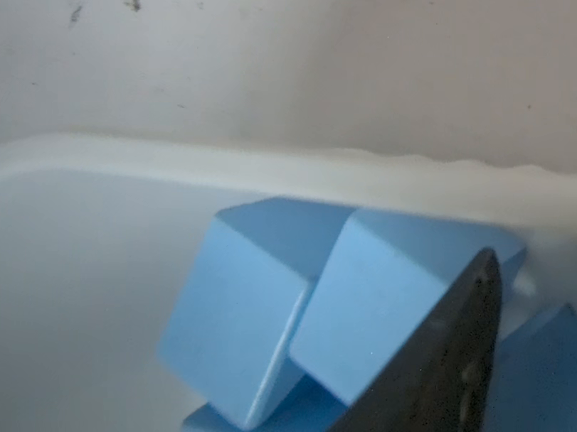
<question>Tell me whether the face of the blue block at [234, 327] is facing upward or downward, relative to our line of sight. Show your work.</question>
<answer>Normal (right, down, forward): [-0.72, 0.14, -0.68]
Result: Down</answer>
